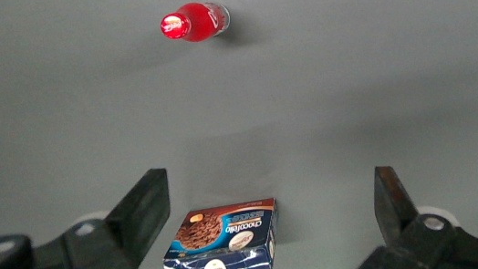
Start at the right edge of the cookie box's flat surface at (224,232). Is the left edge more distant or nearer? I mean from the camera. More distant.
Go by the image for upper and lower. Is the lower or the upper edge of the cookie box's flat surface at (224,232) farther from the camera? The upper edge.
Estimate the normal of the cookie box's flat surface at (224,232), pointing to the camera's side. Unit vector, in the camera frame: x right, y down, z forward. [-0.20, -0.91, -0.36]
